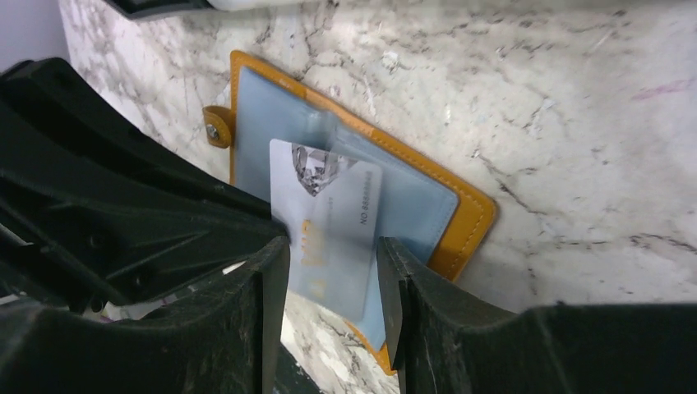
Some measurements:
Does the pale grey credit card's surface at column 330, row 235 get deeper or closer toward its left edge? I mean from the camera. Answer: Deeper
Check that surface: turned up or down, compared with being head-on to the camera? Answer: Down
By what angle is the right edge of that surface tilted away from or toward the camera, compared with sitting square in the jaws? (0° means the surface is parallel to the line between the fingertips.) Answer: 26 degrees toward
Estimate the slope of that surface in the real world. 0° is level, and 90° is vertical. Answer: 19 degrees
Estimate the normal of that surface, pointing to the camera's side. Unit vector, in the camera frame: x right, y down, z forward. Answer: [-0.43, 0.37, -0.82]
